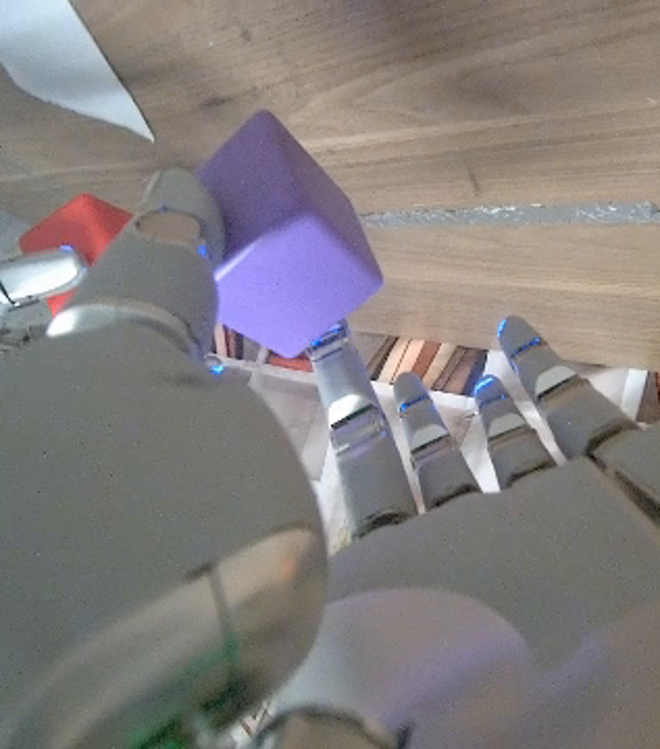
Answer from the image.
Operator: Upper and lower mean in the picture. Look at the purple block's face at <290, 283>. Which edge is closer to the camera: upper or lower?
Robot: Upper.
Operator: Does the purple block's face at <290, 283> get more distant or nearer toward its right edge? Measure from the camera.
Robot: More distant.
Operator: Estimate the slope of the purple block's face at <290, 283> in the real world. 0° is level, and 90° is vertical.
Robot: 41°.
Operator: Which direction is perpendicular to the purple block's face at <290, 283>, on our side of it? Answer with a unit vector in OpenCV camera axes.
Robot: [0.19, 0.77, -0.61]
